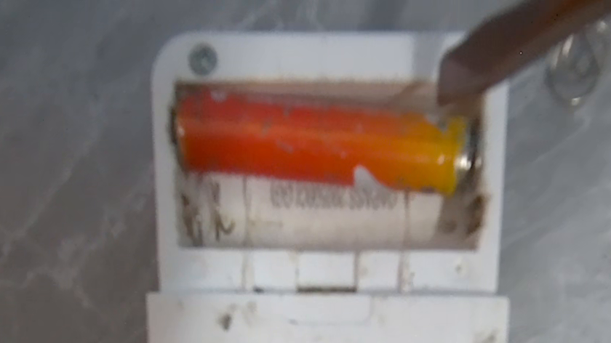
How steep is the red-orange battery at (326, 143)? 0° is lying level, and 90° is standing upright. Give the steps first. Ends: right (475, 161); left (172, 125)
Axis, left to right (right, down, forward): (0.99, 0.09, -0.10)
Up: (-0.18, -0.27, -0.95)
Result: 6 degrees
